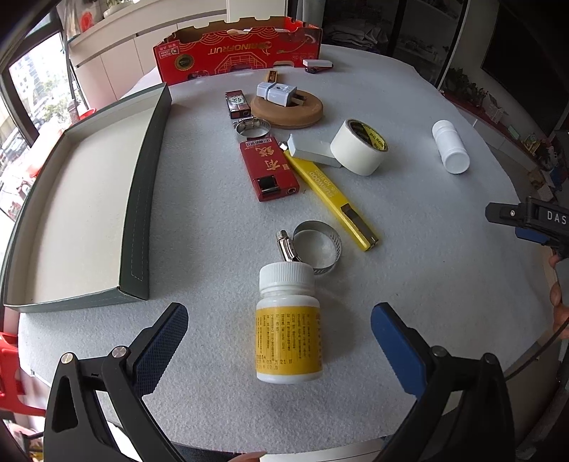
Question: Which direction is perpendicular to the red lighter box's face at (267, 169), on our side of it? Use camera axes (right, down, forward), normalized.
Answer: (0.05, -0.47, -0.88)

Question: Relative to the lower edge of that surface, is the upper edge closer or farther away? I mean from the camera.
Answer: farther away

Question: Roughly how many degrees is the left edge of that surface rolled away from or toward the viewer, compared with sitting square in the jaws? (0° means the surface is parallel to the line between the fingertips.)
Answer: toward by 1°

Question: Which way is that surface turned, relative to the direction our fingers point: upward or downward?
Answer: up

